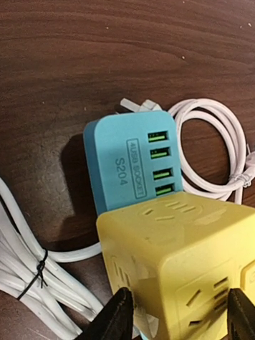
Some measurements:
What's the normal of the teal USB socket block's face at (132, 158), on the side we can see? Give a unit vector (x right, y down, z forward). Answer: x=0.33, y=0.04, z=-0.94
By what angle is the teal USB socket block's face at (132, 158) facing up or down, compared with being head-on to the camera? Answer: 0°
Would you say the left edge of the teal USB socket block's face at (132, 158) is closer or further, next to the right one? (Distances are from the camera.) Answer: closer
